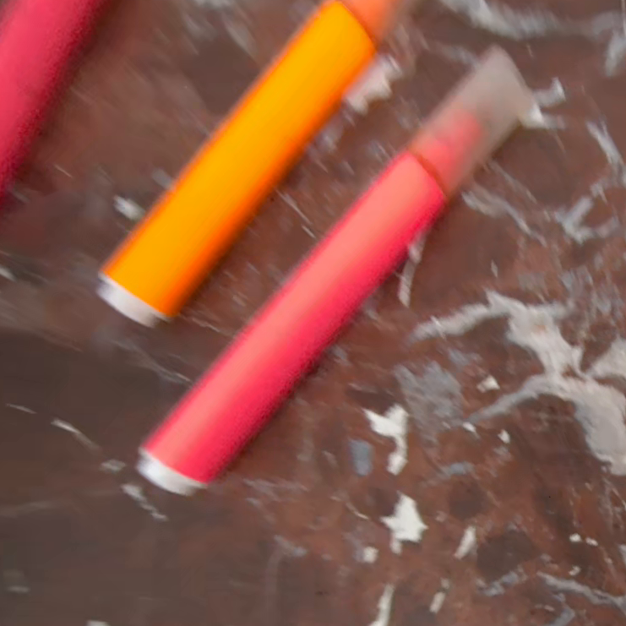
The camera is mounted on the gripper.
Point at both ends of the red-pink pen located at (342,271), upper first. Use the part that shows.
(516,68) and (158,486)
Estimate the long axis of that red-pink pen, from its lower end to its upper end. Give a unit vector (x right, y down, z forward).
(0.65, -0.76, -0.03)
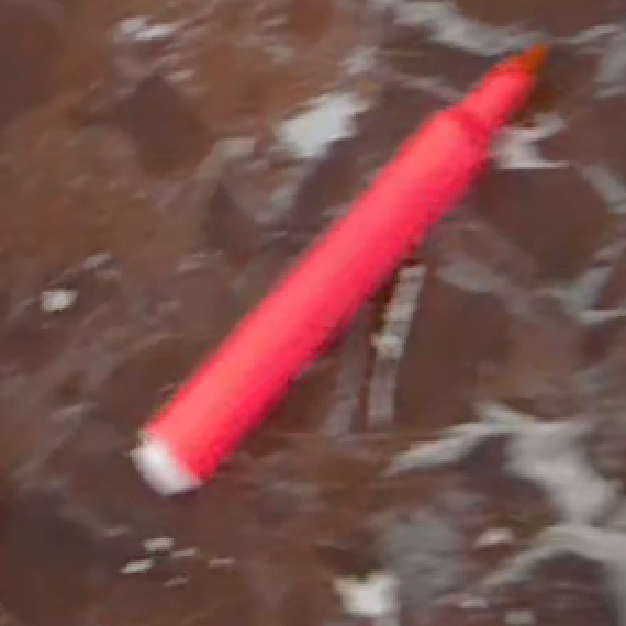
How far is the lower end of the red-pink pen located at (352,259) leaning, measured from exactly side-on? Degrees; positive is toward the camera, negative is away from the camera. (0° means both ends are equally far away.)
2
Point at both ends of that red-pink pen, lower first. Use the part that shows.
(149,484) and (540,50)
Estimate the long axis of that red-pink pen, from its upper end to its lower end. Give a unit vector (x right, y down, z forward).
(-0.73, 0.69, 0.00)
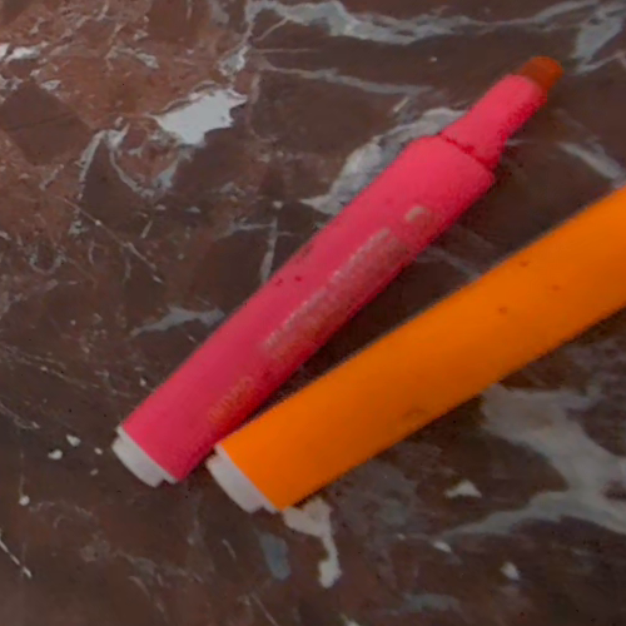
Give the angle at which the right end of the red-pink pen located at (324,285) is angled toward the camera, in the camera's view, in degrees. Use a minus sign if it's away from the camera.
-7
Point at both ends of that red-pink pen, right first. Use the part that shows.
(558,63) and (131,471)
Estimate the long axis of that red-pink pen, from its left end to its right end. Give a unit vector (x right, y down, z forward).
(0.66, -0.75, 0.09)
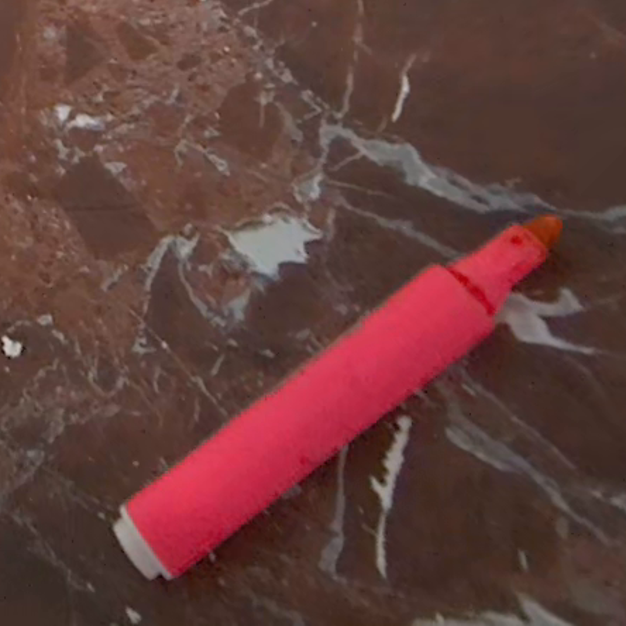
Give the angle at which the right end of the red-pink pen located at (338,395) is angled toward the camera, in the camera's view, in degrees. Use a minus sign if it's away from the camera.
-4
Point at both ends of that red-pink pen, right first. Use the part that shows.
(559,219) and (131,560)
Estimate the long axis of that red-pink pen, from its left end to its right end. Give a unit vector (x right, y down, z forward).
(0.75, -0.65, 0.09)
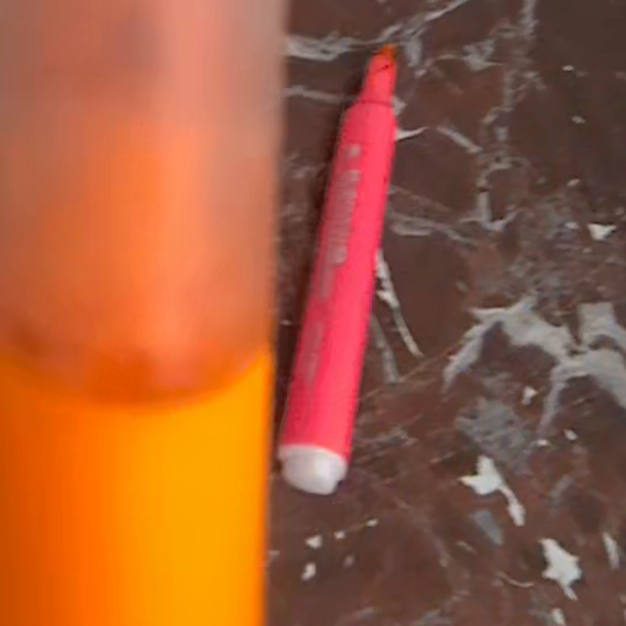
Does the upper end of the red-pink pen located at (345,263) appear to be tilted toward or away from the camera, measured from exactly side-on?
Away.
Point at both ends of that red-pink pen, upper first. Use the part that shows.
(383,46) and (306,491)
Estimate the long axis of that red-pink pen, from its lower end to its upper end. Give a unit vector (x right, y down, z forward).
(0.19, -0.87, 0.45)
